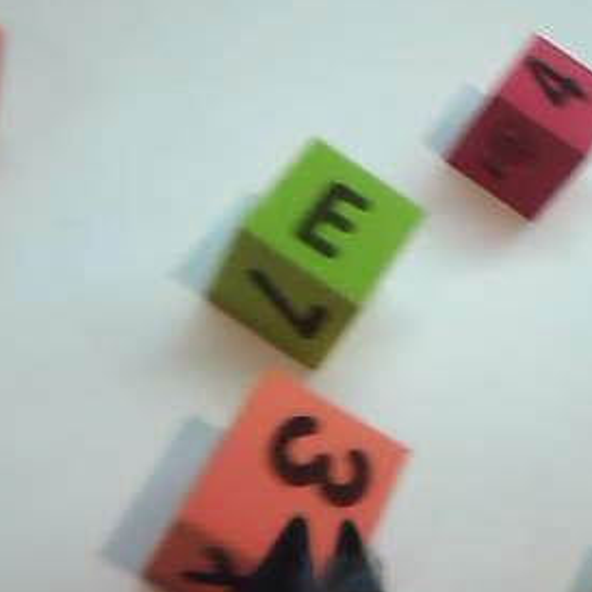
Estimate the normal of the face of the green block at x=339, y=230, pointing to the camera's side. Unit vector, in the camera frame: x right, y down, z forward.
[0.27, -0.48, -0.83]

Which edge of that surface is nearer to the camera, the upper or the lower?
lower

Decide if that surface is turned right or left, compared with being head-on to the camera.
right

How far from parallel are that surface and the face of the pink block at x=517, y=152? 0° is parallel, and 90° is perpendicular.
90 deg

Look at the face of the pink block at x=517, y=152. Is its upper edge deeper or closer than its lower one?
closer

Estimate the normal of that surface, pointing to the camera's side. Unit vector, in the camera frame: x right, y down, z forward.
[-0.51, 0.66, -0.55]

